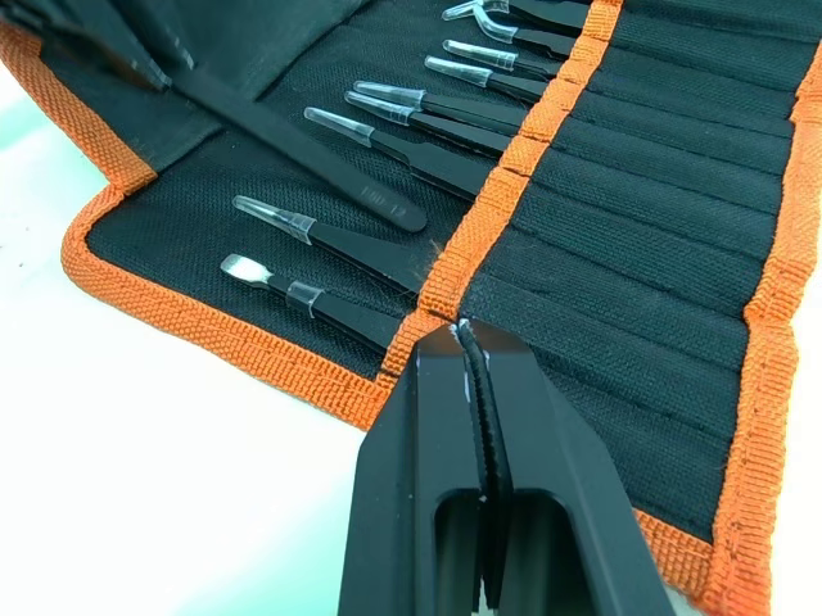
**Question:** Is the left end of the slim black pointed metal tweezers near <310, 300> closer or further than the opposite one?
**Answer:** further

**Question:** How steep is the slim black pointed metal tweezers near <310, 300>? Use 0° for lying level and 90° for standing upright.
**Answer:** 1 degree

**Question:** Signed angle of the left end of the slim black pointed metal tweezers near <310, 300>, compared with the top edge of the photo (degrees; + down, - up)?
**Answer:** -25

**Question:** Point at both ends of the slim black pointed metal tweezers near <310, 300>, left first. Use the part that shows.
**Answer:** <223, 260> and <393, 338>

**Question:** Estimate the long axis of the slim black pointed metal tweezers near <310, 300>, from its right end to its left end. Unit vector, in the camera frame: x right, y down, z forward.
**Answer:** [-0.87, -0.38, 0.31]

